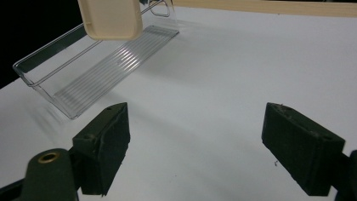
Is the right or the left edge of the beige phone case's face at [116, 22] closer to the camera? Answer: Right.
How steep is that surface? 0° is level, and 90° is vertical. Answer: 61 deg.
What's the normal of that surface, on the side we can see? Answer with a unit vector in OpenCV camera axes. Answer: x=-0.39, y=0.33, z=-0.86
